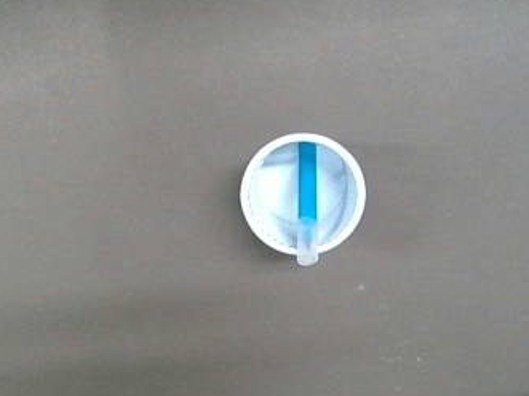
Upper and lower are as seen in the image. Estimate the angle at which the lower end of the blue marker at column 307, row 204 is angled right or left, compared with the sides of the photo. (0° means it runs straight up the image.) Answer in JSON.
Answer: {"direction": "left", "degrees": 1}
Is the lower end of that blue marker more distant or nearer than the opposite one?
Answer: Nearer.
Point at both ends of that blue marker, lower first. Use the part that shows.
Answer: column 307, row 265 and column 308, row 142
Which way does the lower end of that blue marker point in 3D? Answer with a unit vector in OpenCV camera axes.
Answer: (-0.05, 0.75, -0.66)
